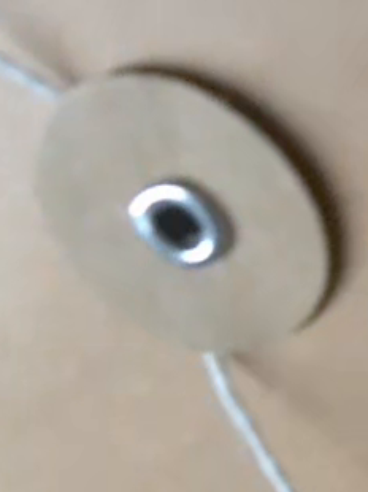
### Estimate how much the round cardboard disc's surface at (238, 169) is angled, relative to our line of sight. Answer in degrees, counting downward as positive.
35

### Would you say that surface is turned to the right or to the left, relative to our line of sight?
to the left

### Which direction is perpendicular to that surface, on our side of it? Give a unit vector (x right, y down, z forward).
x=-0.45, y=0.57, z=-0.69

